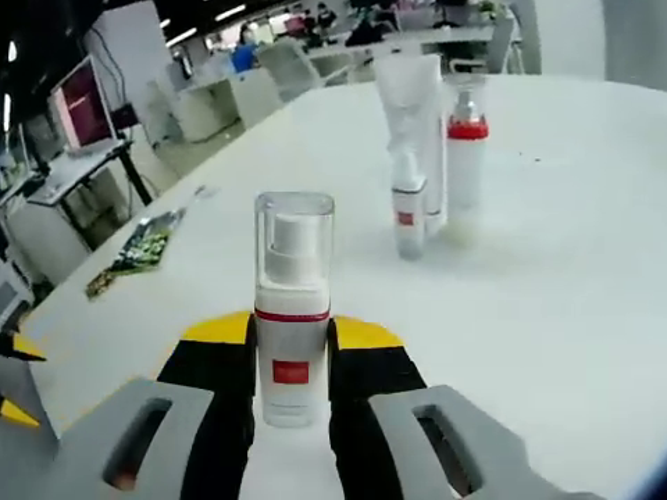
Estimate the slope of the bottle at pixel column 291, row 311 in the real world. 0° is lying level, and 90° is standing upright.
63 degrees
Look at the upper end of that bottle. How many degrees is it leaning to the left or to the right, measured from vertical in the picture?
1 degree left
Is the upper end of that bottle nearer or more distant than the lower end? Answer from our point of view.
nearer
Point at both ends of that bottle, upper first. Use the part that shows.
column 290, row 193 and column 293, row 427
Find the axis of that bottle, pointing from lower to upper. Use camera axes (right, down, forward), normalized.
[0.02, -0.94, -0.34]
